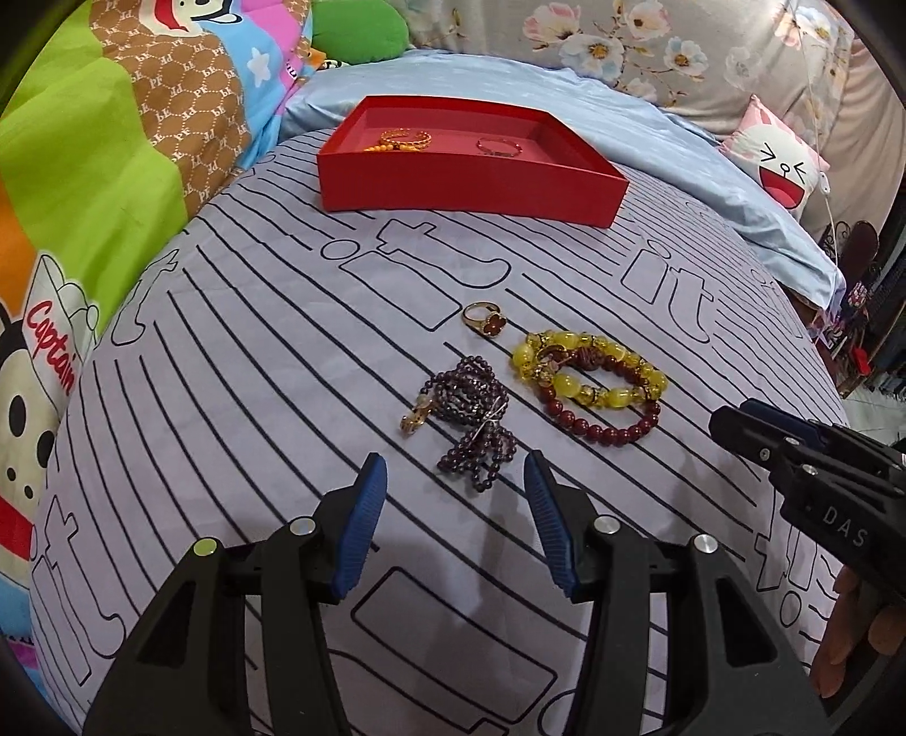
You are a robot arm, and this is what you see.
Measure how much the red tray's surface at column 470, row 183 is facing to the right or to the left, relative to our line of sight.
7 degrees to the right.
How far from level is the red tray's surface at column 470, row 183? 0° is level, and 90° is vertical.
89 degrees.
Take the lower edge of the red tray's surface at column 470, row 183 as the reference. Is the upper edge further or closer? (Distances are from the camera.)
Closer.
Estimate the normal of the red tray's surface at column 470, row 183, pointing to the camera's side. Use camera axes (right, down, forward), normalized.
[0.07, 0.84, -0.54]
